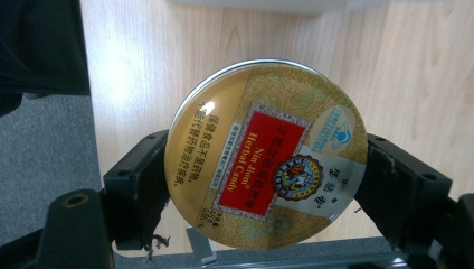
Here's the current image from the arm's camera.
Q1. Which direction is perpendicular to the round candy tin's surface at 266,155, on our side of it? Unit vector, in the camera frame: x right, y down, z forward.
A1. x=0.06, y=0.33, z=-0.94

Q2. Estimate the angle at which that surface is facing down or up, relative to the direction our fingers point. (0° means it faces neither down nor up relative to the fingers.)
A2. 1° down.

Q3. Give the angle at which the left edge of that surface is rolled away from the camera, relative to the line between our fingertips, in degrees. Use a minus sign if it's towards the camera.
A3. -3

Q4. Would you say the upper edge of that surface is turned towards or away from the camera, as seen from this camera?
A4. Towards.

